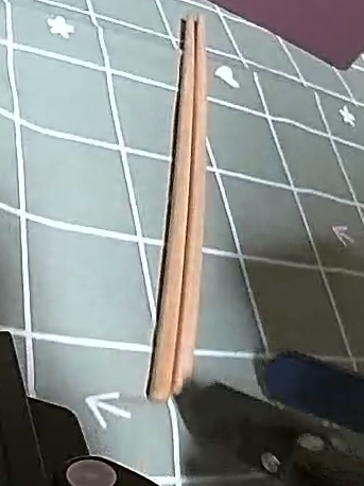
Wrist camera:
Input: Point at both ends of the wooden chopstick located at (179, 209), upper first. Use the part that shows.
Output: (188, 17) and (156, 401)
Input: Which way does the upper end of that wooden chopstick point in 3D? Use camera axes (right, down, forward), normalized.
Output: (0.06, -0.75, 0.66)
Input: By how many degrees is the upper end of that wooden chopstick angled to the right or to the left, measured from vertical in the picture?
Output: Right by 5 deg
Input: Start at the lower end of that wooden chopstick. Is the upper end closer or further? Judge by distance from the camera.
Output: Further
